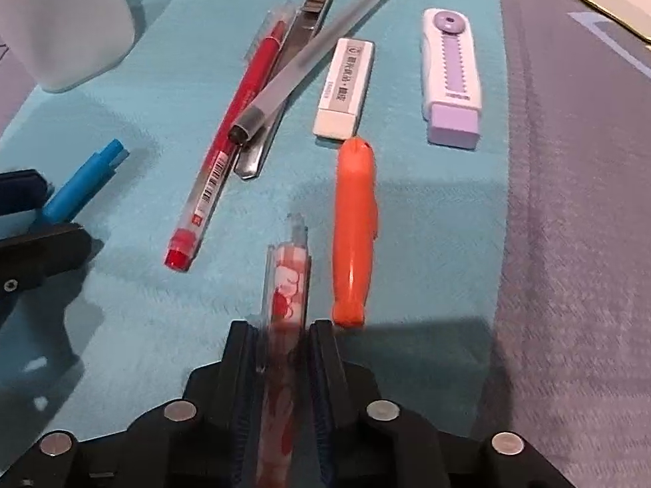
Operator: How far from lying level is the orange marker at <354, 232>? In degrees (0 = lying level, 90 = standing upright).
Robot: 3 degrees
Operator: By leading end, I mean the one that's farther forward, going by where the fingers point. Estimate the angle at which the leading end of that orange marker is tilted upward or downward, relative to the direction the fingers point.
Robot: 55 degrees up
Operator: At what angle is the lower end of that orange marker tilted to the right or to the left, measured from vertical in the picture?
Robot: 2 degrees left
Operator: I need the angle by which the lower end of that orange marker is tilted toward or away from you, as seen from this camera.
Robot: 21 degrees toward
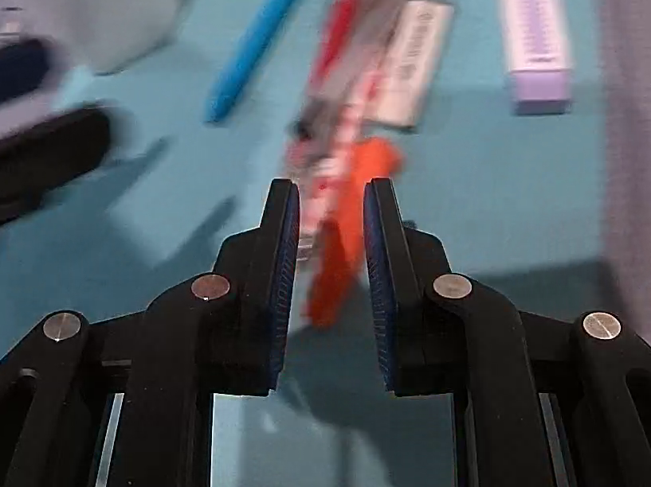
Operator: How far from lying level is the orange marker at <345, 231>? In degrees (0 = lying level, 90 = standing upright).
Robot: 6 degrees
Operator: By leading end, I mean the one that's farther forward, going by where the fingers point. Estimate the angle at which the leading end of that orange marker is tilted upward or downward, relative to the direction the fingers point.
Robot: 51 degrees up
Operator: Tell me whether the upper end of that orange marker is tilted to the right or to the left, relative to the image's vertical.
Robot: Right
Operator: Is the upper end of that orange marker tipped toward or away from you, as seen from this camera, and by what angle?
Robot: 5 degrees away
